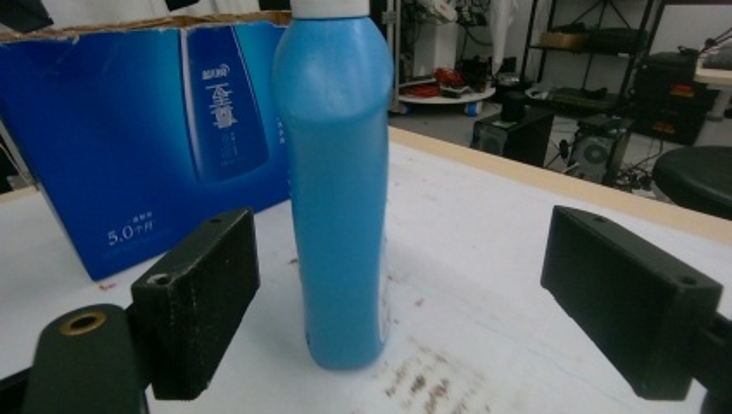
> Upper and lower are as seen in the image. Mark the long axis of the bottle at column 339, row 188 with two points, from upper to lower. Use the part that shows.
column 328, row 0 and column 350, row 368
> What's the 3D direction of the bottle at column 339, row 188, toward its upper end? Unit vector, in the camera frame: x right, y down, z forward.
x=-0.03, y=-0.89, z=-0.45
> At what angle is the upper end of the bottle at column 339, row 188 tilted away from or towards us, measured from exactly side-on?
Towards us by 30 degrees
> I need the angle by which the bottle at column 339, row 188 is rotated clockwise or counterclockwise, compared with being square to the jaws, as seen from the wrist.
Counterclockwise by 2 degrees
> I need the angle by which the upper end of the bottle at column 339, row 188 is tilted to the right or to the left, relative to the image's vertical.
To the left by 4 degrees
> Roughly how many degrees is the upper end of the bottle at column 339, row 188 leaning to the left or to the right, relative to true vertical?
0 degrees
